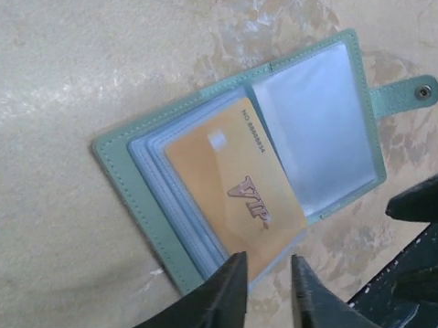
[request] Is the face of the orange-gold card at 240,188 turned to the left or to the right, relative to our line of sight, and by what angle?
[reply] 34° right
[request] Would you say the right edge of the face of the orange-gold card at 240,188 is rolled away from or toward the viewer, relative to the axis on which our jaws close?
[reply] away
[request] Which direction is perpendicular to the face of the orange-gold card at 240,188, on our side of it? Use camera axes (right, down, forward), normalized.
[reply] [0.51, 0.01, -0.86]
